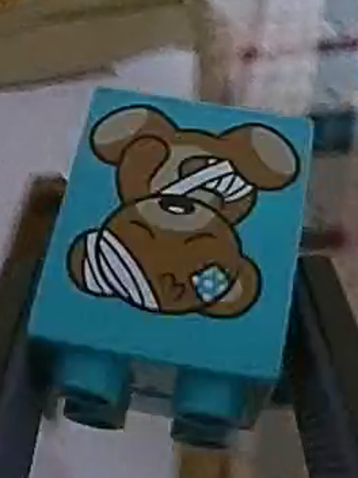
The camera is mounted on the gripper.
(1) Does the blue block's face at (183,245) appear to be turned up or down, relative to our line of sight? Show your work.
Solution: Normal (right, down, forward): [-0.02, -0.41, -0.91]
Result: up
